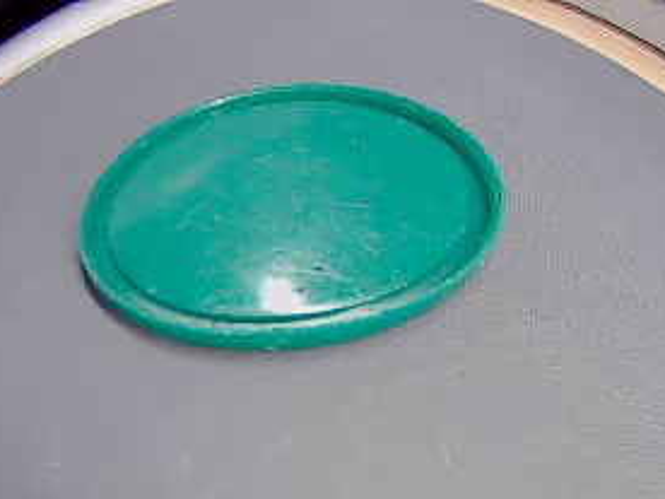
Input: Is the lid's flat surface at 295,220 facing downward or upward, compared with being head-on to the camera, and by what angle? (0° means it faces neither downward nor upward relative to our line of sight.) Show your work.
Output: Normal (right, down, forward): [0.03, -0.62, -0.79]
Result: Up by 41°.
